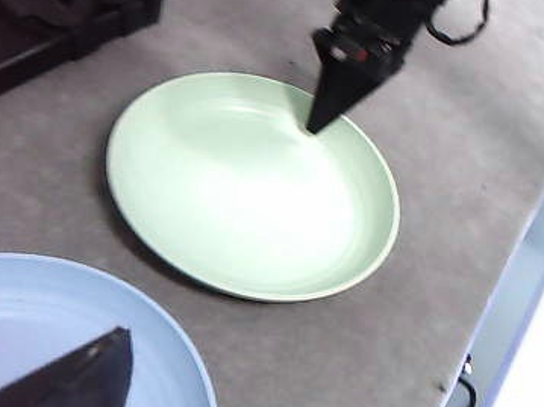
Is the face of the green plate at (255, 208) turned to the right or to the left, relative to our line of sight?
Right.
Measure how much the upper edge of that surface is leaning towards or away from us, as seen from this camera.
38° away.
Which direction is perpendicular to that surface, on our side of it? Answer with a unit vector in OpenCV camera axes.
[0.29, -0.60, -0.74]
